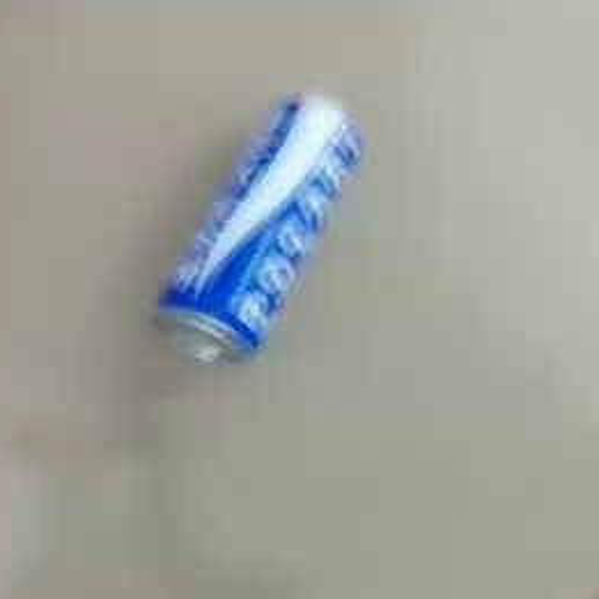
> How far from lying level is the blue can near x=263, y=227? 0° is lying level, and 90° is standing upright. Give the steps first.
Ends: upper x=332, y=99; lower x=195, y=357
Axis, lower to upper (right, down, forward): [0.41, -0.84, 0.37]
Up: [0.31, -0.25, -0.92]
Result: 0 degrees
